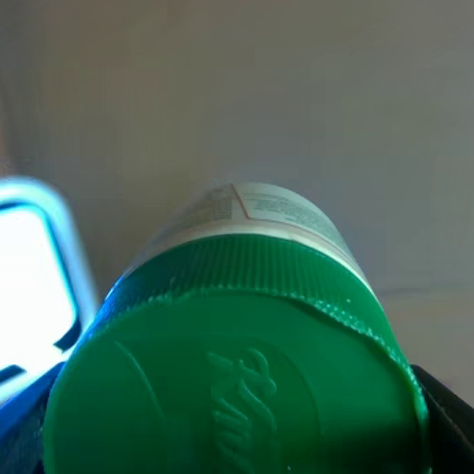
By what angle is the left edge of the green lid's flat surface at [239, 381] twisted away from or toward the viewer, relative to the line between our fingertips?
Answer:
3° toward
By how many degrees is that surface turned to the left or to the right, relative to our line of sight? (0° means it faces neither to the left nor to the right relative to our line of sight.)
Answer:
1° right
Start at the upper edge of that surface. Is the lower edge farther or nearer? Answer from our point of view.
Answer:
farther
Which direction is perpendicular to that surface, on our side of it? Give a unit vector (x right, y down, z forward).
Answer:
x=0.01, y=0.17, z=-0.99
